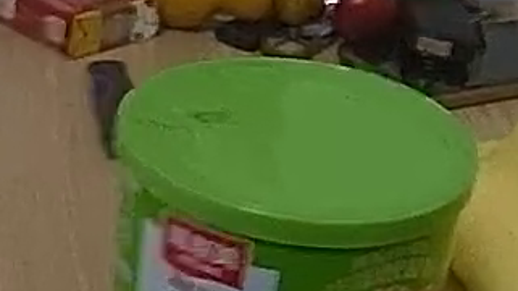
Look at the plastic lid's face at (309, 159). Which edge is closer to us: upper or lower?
the lower edge
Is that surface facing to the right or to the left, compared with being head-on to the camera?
to the right
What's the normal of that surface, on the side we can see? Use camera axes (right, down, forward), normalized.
(0.12, -0.87, -0.47)
